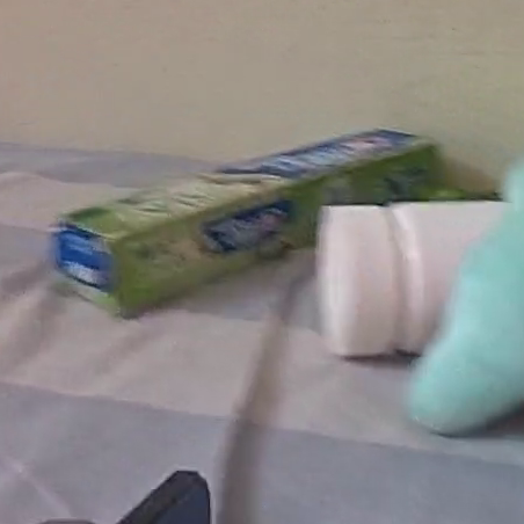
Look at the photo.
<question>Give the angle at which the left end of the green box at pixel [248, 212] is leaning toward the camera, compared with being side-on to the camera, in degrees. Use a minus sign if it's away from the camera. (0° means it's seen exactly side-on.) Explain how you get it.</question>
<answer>Ends: left [63, 284]; right [436, 143]
Axis, right to left (right, down, forward): [-0.72, 0.31, -0.63]
Result: 42</answer>
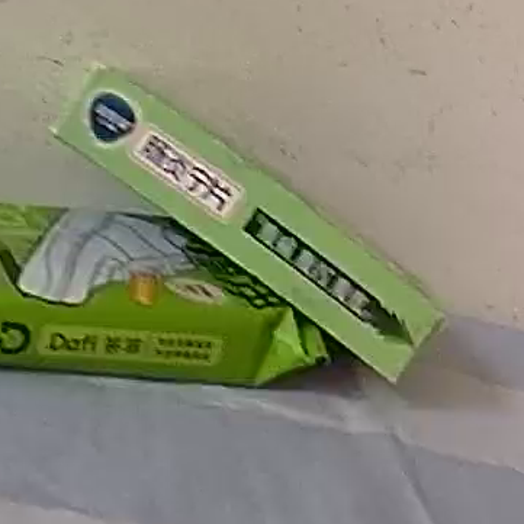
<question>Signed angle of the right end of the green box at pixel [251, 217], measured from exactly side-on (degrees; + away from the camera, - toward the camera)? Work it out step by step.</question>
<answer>Ends: right [419, 351]; left [76, 92]
Axis, left to right (right, down, forward): [0.80, 0.59, 0.11]
Result: 5</answer>
